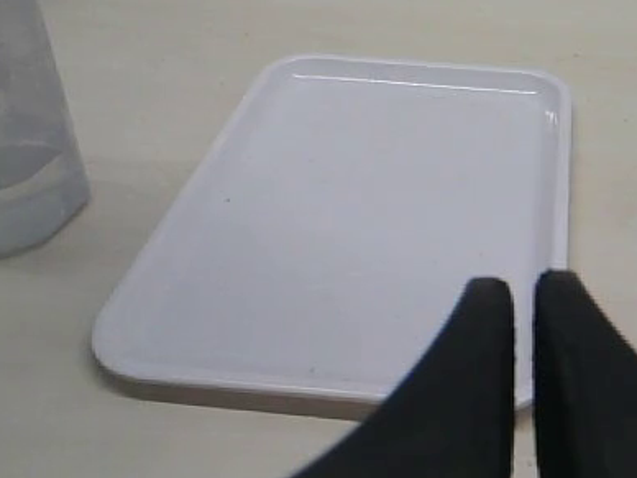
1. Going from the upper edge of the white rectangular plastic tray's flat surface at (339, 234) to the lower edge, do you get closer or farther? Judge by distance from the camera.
Closer
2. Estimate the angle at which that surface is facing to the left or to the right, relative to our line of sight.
6 deg left
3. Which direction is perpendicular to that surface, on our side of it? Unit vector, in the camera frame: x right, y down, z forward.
(-0.08, -0.74, -0.67)
